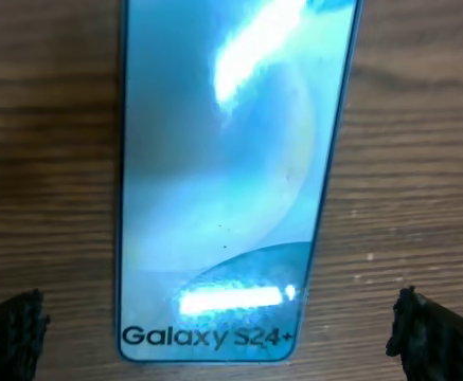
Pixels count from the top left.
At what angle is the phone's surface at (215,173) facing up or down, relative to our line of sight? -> 13 degrees down
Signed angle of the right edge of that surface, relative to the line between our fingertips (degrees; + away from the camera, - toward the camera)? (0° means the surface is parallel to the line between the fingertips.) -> 6
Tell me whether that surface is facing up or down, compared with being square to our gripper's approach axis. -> up
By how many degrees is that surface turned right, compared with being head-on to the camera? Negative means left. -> 7
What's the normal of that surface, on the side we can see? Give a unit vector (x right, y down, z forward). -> [0.17, 0.27, -0.95]
